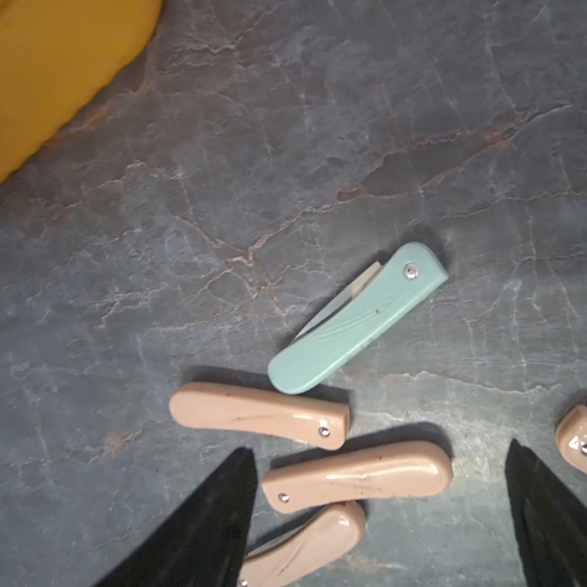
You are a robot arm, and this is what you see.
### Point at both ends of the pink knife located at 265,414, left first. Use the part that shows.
171,397 and 349,429

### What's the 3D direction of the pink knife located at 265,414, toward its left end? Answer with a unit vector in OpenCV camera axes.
(-0.91, -0.09, 0.41)

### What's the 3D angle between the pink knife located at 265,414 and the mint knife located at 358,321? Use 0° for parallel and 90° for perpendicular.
43 degrees

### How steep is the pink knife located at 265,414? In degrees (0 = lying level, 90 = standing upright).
1 degree

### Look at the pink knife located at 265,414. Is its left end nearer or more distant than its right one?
more distant

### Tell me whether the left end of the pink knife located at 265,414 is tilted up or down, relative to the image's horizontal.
up

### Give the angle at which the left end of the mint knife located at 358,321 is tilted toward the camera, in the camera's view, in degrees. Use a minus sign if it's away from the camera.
-25

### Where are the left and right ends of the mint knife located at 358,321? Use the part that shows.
277,391 and 435,255

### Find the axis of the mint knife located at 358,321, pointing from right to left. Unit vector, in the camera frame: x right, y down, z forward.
(-0.65, 0.59, 0.48)

